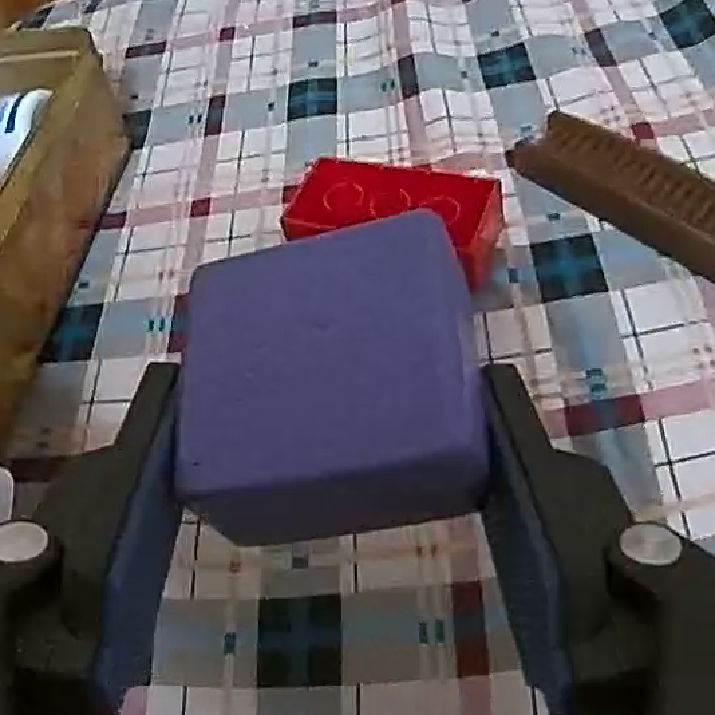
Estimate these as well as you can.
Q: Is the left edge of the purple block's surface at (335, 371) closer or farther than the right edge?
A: farther
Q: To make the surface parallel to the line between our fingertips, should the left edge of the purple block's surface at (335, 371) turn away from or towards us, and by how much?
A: turn it 16 deg towards us
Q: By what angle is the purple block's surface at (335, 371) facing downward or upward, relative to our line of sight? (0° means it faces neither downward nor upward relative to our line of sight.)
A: 31 deg upward
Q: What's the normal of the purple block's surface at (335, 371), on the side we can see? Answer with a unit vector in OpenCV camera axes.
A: x=-0.25, y=-0.50, z=-0.83
